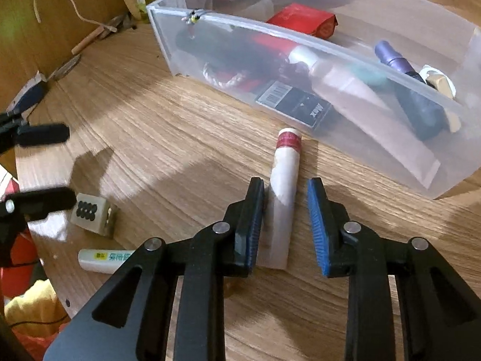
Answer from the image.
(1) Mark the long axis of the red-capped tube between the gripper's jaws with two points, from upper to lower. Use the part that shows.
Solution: (291, 128) and (271, 269)
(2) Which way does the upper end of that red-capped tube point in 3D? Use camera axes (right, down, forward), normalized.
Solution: (0.21, -0.91, 0.35)
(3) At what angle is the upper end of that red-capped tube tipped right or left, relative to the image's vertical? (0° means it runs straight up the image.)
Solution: 8° right.
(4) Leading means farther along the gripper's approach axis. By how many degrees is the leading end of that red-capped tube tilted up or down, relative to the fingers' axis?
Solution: 40° up.
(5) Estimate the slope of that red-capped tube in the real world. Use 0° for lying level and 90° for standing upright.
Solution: 2°.
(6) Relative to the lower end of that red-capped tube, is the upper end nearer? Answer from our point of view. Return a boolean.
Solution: False
